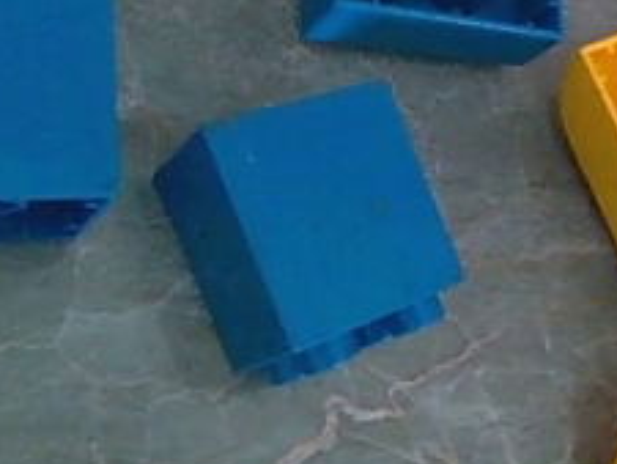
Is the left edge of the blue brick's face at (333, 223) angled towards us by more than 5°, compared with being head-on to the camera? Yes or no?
yes
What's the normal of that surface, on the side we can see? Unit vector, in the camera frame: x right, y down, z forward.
[0.30, -0.19, -0.93]
